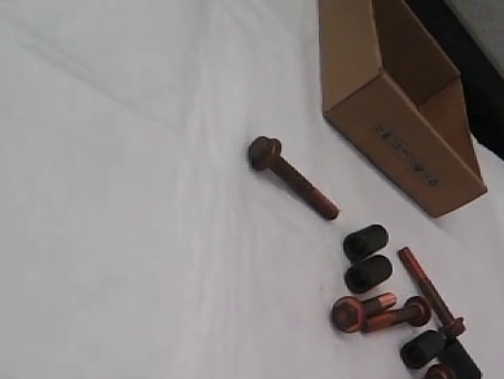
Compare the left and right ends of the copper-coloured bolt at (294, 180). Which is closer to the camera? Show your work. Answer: Ends: left (252, 142); right (335, 217)
Axis, right to left (right, down, forward): x=-0.62, y=-0.50, z=-0.61
Result: Left
